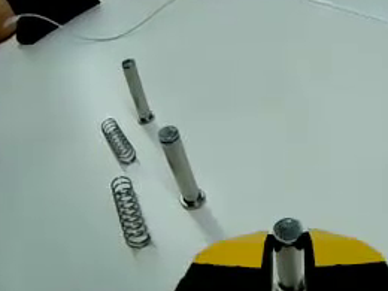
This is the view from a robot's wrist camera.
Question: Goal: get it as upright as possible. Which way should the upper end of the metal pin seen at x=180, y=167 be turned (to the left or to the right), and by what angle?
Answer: 0°

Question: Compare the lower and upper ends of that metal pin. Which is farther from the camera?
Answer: the lower end

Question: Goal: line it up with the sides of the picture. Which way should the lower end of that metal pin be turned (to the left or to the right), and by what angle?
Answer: turn it 21° to the left

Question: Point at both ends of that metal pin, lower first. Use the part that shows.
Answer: x=196, y=207 and x=165, y=126

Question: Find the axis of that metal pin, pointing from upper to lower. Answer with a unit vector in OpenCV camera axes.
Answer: [0.21, 0.72, 0.66]

